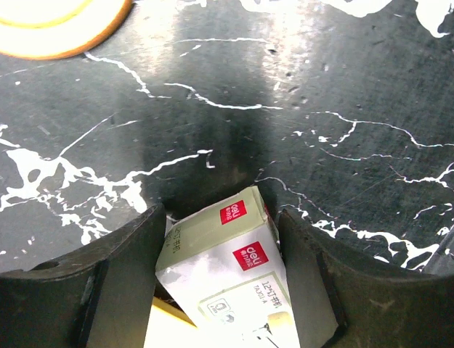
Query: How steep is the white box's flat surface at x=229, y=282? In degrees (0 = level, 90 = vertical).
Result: 3 degrees.
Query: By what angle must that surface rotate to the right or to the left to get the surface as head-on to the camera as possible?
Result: Turn it left by 2 degrees.
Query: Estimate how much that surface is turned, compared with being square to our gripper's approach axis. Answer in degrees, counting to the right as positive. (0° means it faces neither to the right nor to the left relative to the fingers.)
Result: 1
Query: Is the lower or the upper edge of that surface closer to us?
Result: Upper.
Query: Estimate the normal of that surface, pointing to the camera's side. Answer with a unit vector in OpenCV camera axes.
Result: (0.02, 0.41, -0.91)
